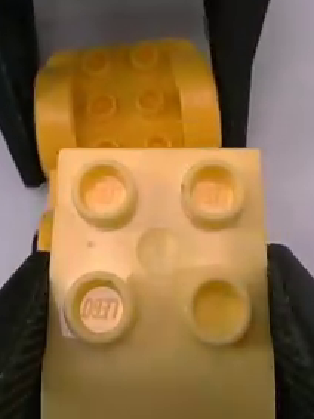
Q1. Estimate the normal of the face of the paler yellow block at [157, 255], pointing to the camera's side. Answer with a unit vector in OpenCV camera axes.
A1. [-0.02, -0.18, -0.98]

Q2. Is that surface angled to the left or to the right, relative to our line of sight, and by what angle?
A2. 1 degree left

